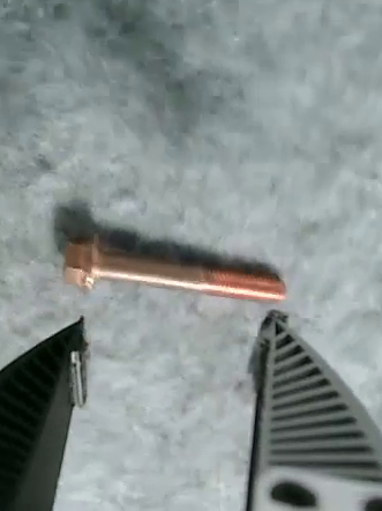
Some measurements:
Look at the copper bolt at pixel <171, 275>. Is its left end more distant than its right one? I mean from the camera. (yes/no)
no
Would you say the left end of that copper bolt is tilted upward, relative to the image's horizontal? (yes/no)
yes
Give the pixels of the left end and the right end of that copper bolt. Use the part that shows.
<63, 259> and <285, 292>
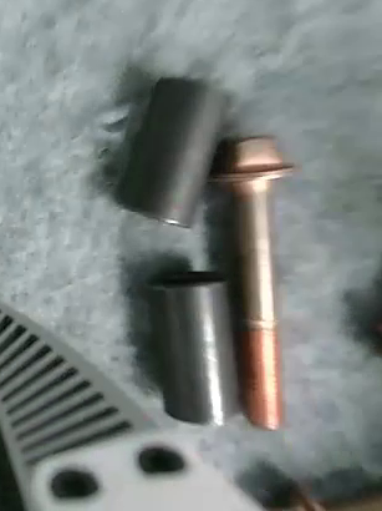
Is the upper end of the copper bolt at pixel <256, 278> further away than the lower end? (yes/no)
no
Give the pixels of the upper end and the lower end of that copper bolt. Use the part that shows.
<249, 137> and <263, 428>
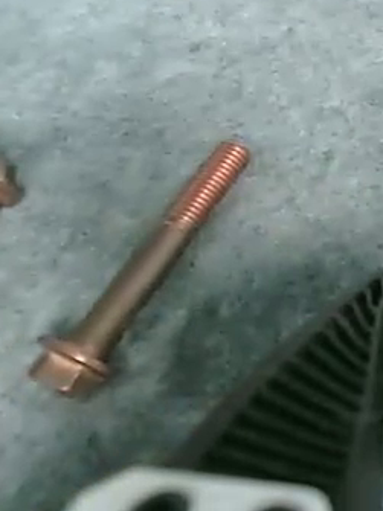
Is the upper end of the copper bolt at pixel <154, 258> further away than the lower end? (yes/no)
yes
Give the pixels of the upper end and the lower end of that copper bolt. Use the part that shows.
<240, 144> and <56, 390>
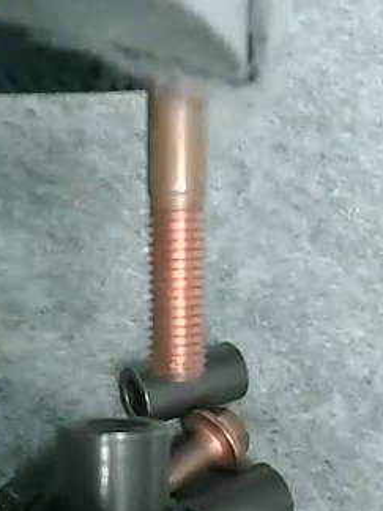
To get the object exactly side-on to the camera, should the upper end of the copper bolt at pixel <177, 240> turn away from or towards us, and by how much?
turn it 2° towards us
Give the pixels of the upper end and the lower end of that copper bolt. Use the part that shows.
<178, 87> and <176, 380>
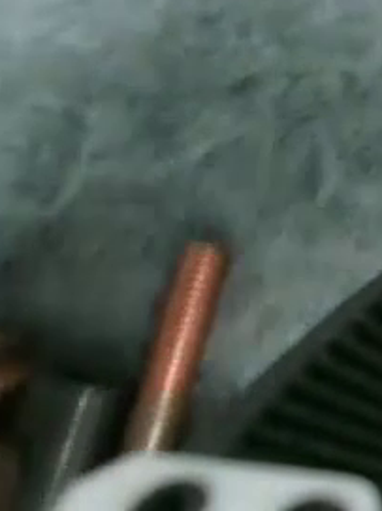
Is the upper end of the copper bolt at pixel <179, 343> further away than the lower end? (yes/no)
no
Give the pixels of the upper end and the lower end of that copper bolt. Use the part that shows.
<208, 243> and <149, 452>
